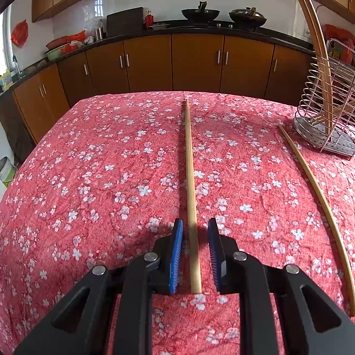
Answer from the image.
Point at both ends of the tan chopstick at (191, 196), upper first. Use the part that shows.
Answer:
(187, 98) and (196, 294)
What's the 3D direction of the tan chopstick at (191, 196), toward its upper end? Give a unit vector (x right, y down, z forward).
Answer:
(0.01, -0.77, 0.64)
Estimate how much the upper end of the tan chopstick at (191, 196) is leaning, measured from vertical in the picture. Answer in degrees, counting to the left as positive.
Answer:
3
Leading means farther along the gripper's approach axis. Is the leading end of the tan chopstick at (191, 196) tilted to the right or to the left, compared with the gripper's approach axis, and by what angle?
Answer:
4 degrees left
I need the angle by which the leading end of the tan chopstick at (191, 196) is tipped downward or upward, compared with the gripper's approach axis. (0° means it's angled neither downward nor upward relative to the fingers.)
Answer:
36 degrees up
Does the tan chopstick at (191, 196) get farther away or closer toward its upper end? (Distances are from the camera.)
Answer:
farther away
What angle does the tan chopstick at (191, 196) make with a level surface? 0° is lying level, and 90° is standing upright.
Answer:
0 degrees
